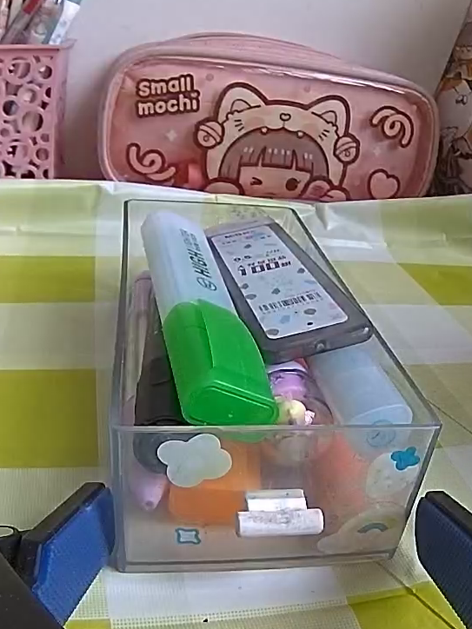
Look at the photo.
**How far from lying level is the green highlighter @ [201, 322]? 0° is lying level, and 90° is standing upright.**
1°

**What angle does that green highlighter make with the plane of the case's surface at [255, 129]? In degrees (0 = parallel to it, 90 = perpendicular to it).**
86°

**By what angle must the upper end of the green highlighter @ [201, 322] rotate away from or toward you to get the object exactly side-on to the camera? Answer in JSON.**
{"turn": "toward", "degrees": 63}

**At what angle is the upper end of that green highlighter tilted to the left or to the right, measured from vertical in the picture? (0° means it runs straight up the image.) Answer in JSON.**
{"direction": "left", "degrees": 18}

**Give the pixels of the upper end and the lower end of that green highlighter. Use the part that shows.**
[164, 208] and [239, 436]

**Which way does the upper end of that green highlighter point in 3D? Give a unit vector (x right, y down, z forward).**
(-0.20, -0.47, 0.86)

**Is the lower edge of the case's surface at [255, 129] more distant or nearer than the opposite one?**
more distant

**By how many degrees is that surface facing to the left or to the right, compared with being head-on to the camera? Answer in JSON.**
{"direction": "right", "degrees": 11}

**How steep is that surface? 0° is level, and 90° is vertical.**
89°

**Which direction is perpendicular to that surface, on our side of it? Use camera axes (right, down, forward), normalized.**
(0.16, 0.43, -0.89)

